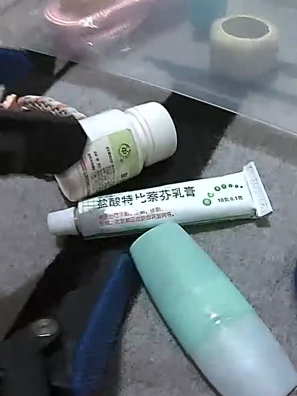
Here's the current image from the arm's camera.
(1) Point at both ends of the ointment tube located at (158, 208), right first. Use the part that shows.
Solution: (269, 190) and (48, 223)
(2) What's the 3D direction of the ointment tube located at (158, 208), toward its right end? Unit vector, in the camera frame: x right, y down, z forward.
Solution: [0.99, -0.15, 0.01]
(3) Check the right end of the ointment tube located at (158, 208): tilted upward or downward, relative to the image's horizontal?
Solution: Upward
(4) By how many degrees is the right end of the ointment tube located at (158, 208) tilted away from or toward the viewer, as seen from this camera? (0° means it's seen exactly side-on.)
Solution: 2° away from the viewer
